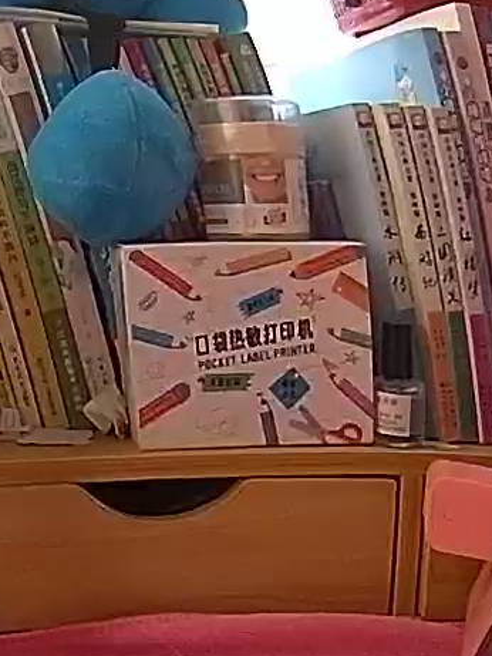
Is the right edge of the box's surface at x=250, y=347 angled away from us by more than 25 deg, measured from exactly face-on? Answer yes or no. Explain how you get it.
Normal (right, down, forward): x=0.23, y=0.05, z=-0.97
Result: no
